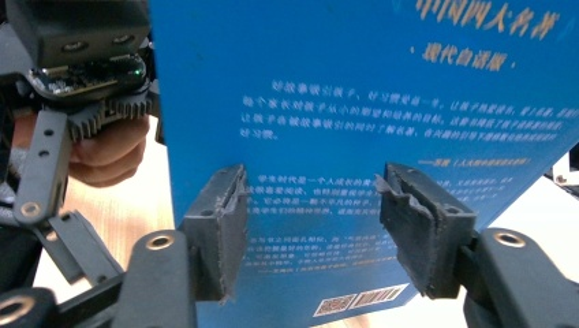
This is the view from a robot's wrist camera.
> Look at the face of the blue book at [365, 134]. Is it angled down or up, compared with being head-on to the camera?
Down
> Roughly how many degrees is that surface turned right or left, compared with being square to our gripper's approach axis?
Right by 12 degrees
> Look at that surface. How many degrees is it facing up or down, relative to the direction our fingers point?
Down by 23 degrees
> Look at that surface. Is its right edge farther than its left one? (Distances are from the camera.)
Yes
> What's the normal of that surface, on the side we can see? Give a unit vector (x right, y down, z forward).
(0.20, 0.65, -0.74)
